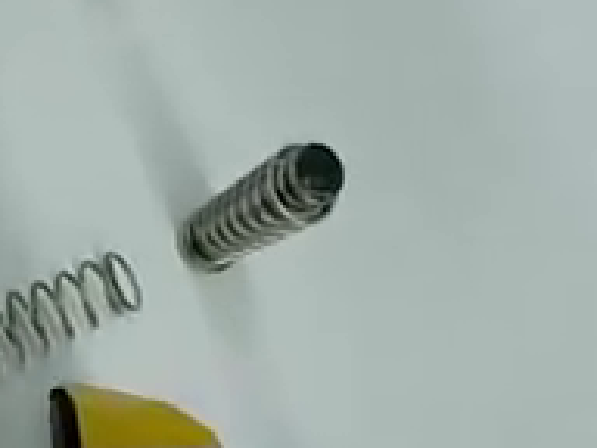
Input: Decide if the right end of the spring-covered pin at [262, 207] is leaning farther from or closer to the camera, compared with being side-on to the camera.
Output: Closer to the camera
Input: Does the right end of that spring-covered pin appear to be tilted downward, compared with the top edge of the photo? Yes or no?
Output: No
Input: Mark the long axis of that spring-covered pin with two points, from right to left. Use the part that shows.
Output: [340, 160] and [182, 252]
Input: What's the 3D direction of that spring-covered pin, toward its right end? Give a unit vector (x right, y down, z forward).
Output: x=0.52, y=-0.24, z=-0.82
